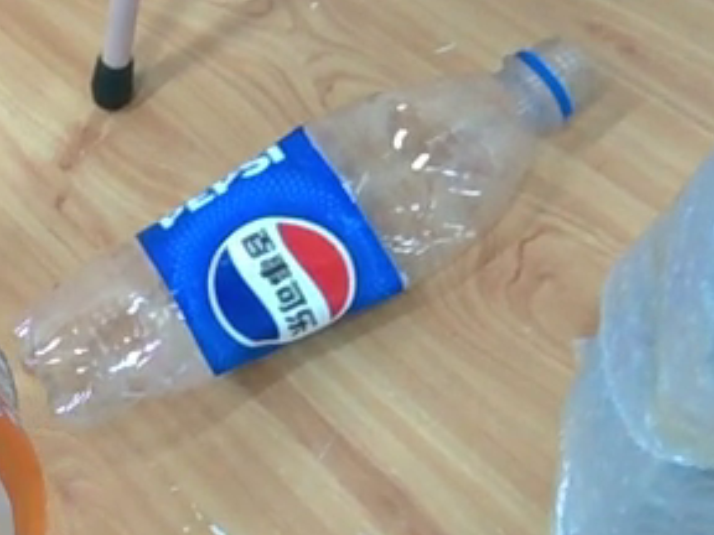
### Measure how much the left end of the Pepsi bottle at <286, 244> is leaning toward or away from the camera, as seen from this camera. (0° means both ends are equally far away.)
7 degrees toward

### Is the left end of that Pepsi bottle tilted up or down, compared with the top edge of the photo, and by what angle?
30 degrees down

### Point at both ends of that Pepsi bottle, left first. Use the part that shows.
<37, 389> and <592, 65>

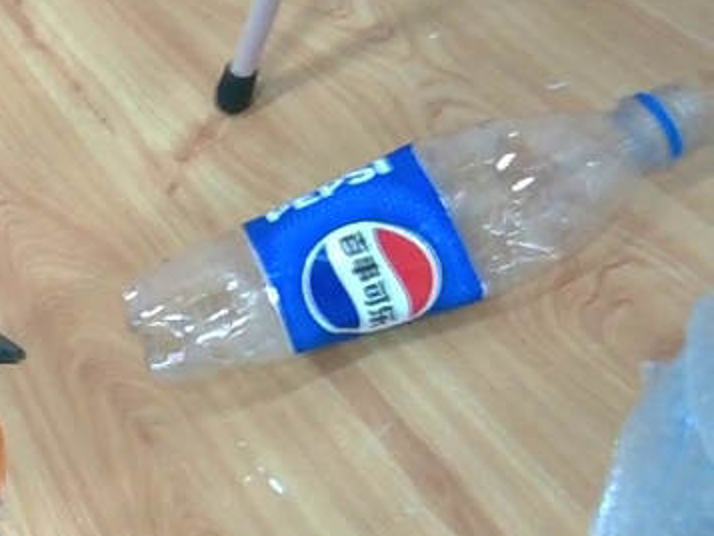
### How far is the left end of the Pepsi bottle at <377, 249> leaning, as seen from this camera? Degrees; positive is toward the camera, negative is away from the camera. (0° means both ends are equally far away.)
8

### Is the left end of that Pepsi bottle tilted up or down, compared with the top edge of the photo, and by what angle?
21 degrees down

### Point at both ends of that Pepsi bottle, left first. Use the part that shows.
<138, 342> and <712, 119>

